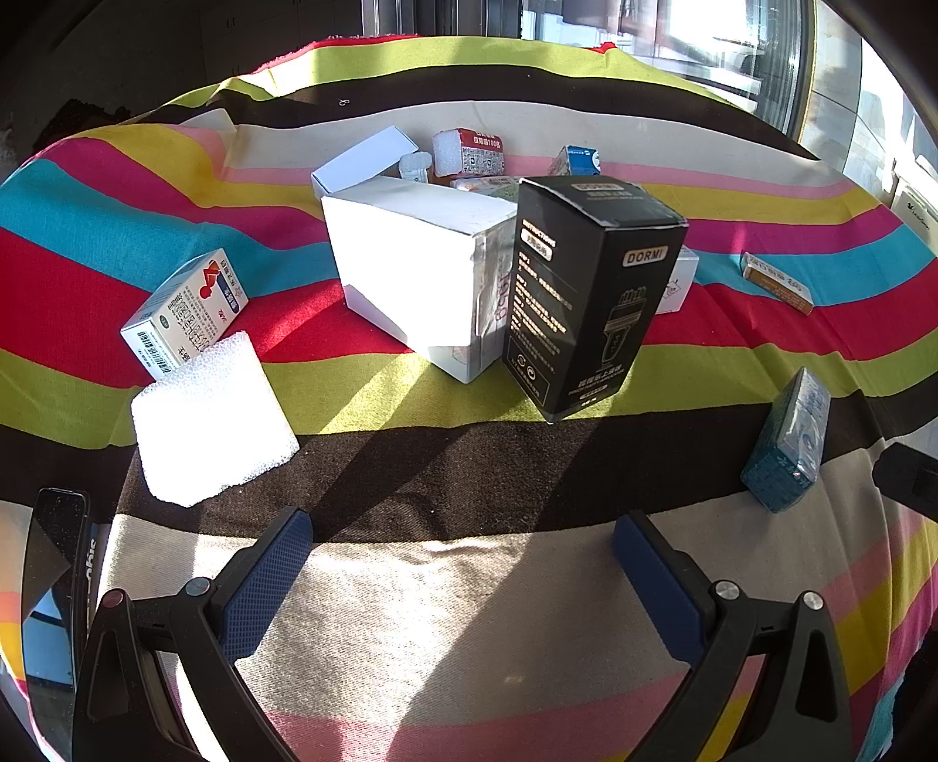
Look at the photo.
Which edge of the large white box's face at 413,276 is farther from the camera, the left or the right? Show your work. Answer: Normal (right, down, forward): (-0.63, 0.52, -0.57)
Result: Left.
